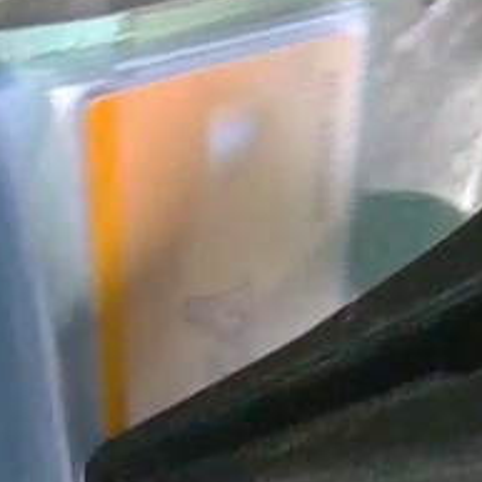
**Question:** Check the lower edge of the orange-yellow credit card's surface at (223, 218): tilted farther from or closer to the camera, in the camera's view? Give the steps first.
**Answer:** Normal (right, down, forward): [0.73, 0.21, -0.66]
Result: farther from the camera

